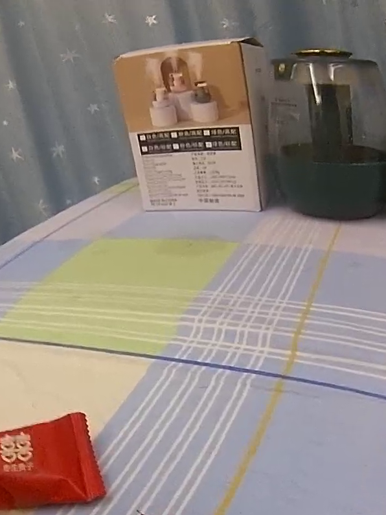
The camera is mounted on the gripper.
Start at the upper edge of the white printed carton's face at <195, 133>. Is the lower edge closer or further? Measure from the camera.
further

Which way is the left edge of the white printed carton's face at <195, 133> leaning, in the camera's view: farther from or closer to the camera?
farther from the camera

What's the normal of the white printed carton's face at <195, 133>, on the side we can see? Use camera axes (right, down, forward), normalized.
(-0.33, 0.36, -0.87)

